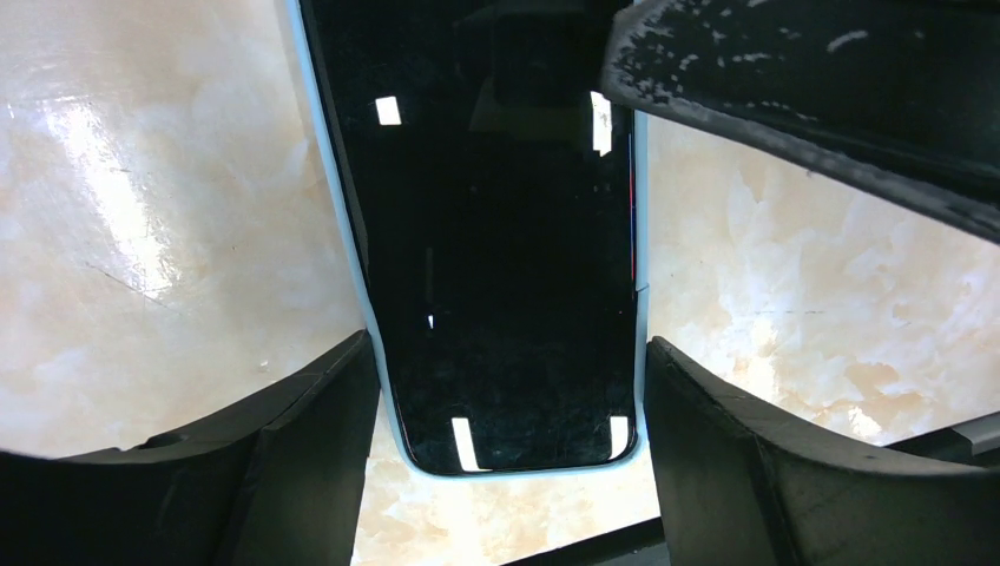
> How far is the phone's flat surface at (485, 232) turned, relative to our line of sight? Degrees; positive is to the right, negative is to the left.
-3
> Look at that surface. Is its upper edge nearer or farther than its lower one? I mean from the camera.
Nearer.
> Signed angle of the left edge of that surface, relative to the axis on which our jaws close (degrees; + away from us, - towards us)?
0
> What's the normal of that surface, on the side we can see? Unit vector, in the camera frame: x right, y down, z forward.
x=-0.02, y=0.39, z=-0.92
